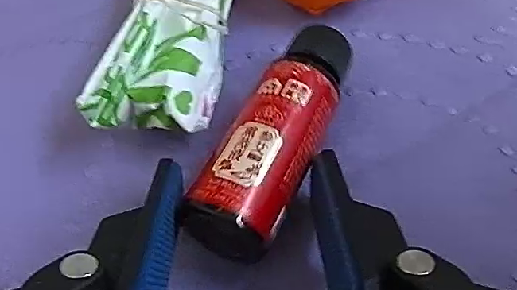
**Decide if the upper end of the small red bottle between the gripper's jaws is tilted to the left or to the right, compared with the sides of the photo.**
Right

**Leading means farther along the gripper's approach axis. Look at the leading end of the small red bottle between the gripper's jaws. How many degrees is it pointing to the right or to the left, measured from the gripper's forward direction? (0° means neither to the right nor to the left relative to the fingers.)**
Right by 30 degrees

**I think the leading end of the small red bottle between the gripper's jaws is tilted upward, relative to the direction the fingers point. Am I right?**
Yep

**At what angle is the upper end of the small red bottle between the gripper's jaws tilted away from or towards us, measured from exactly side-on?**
Away by 33 degrees

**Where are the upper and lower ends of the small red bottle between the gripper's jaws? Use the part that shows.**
<330, 27> and <214, 251>

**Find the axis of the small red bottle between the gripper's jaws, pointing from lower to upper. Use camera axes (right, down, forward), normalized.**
(0.41, -0.77, 0.49)

